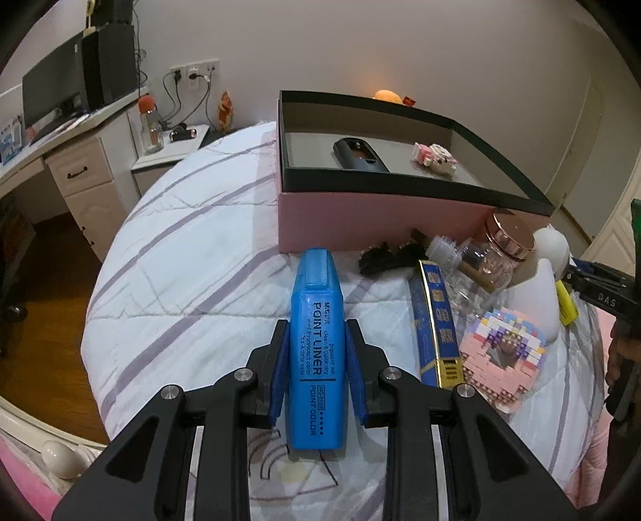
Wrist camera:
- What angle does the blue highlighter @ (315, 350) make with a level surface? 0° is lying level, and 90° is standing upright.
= 9 degrees
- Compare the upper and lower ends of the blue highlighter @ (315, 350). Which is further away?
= The upper end
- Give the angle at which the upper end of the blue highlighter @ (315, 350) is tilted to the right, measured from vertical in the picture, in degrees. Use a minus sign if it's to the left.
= 0
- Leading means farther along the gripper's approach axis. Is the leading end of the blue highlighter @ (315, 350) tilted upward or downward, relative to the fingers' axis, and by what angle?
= 43 degrees upward
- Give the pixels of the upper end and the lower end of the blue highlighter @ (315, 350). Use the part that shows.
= (316, 248) and (315, 449)
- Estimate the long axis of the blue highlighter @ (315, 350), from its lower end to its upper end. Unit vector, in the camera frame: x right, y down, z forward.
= (-0.01, -0.84, 0.54)
